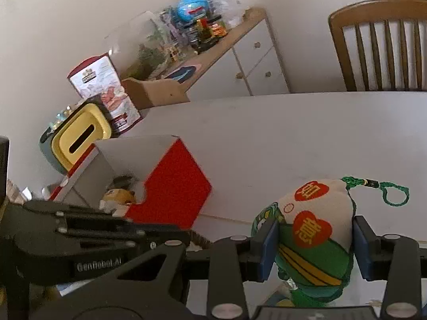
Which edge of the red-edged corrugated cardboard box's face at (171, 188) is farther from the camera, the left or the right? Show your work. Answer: Normal (right, down, forward): (0.77, 0.00, -0.64)
Result: right
